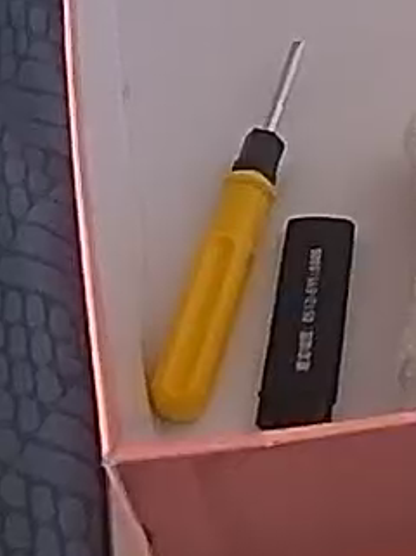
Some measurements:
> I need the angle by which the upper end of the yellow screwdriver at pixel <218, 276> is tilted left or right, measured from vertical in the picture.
right by 20°
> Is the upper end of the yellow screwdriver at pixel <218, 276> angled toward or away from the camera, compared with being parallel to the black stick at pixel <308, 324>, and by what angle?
toward by 5°
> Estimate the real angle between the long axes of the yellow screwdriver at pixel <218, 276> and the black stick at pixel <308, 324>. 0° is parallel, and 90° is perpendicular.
9°
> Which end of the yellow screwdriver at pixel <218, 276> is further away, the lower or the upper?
upper
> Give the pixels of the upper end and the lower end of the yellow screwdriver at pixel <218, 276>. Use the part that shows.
<270, 128> and <165, 424>
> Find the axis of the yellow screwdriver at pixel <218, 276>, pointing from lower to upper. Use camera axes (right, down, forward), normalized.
(0.29, -0.83, 0.48)
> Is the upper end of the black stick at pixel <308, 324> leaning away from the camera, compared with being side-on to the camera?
yes
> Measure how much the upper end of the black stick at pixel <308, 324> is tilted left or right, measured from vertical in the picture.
right by 7°
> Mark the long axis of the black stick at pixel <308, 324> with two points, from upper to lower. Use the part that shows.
<321, 215> and <294, 433>
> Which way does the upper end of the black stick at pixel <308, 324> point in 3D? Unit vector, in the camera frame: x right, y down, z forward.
(0.15, -0.82, 0.55)
